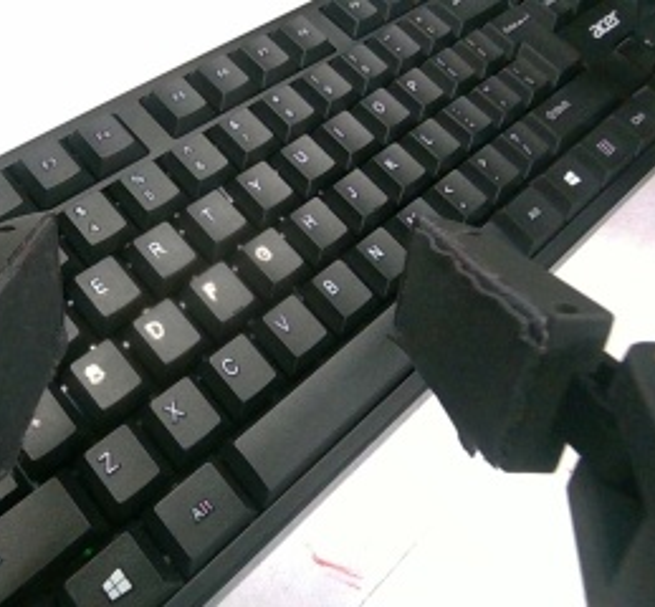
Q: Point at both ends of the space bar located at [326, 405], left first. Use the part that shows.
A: [241, 483] and [413, 325]
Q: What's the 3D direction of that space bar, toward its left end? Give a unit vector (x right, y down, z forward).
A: x=-0.65, y=0.54, z=-0.54
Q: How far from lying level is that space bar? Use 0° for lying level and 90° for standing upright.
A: 1 degree
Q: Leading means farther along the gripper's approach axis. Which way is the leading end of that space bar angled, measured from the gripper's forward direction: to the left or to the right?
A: right
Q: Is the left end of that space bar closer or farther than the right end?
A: closer
